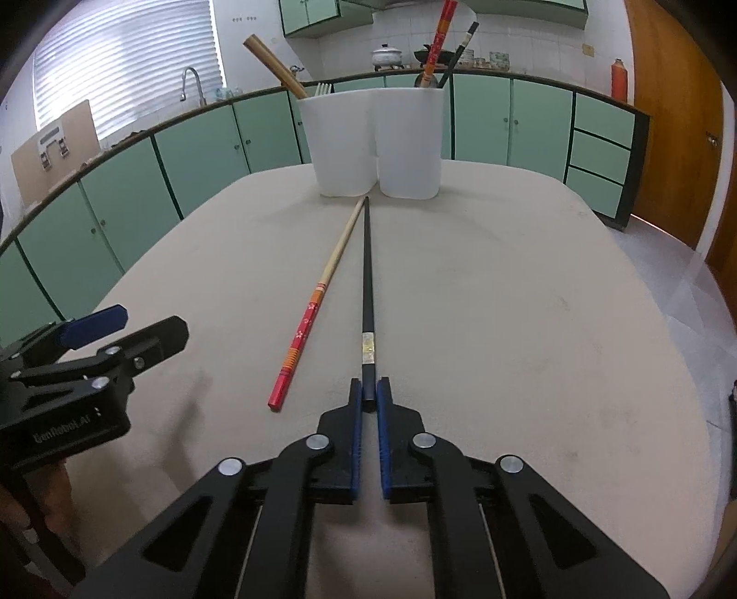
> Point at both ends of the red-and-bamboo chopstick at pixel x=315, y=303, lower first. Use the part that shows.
x=272, y=410 and x=363, y=197
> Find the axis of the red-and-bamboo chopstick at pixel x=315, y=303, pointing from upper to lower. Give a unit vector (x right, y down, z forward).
[-0.16, 0.66, -0.73]
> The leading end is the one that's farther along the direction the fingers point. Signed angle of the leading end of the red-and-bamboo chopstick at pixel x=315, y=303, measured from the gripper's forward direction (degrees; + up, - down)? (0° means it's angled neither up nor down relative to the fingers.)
30
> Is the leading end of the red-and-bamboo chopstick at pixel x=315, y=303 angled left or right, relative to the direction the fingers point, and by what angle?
right by 11°
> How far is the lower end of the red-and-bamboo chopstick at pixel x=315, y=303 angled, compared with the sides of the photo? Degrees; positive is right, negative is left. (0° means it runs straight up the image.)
-23
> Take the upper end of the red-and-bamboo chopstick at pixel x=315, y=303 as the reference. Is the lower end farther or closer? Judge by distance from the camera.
closer
